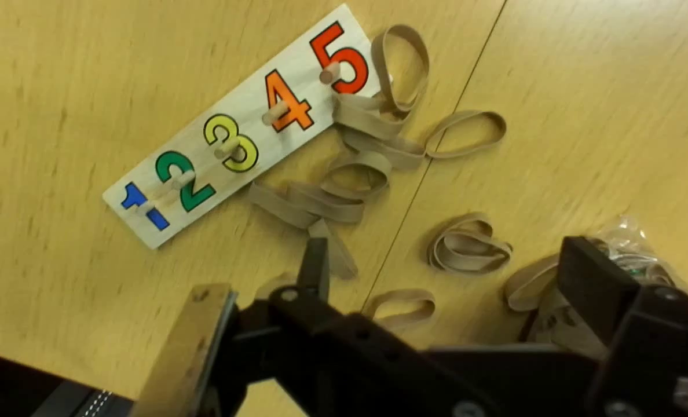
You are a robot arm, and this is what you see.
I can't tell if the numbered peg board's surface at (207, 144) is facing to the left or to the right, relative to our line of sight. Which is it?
Left.
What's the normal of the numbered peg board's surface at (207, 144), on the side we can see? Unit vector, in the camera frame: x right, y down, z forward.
x=-0.12, y=0.35, z=-0.93
